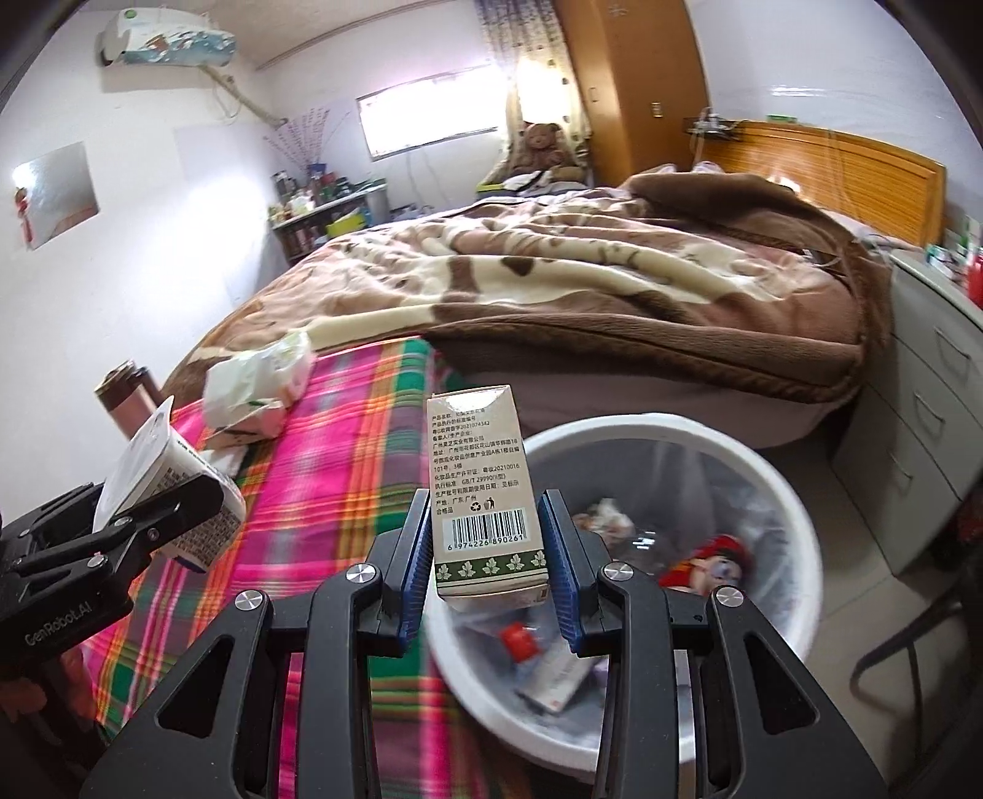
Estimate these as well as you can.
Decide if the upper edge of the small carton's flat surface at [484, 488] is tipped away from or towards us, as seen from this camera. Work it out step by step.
Normal (right, down, forward): [-0.09, -0.64, -0.77]
Result: away
